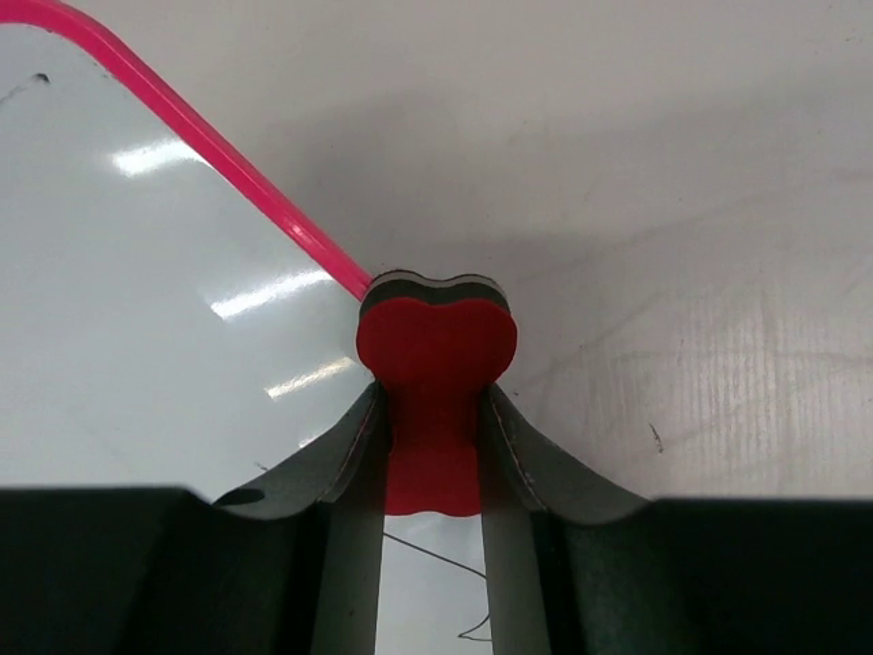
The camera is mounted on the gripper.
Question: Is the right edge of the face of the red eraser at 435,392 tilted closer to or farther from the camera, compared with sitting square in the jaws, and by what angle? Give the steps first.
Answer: Normal (right, down, forward): (0.03, 0.43, -0.90)
Line between the fingertips: (1.00, 0.00, -0.01)
Result: 2 deg farther from the camera

